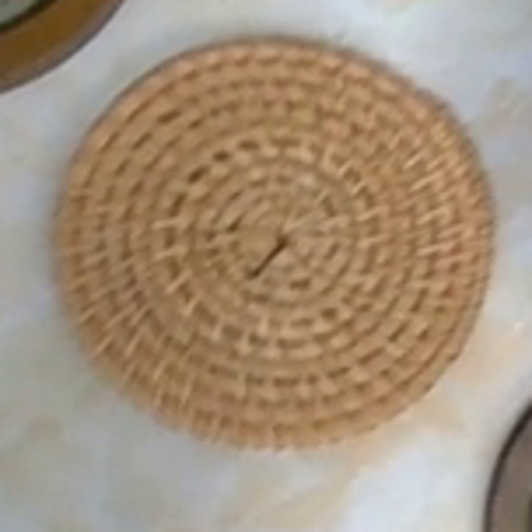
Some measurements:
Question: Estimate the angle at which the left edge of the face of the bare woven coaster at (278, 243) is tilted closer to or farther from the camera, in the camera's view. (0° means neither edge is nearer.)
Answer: 0 deg

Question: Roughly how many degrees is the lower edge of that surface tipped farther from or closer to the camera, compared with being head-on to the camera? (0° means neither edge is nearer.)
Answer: 6 deg closer

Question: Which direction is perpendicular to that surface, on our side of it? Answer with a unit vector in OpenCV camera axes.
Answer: [-0.01, -0.08, -1.00]

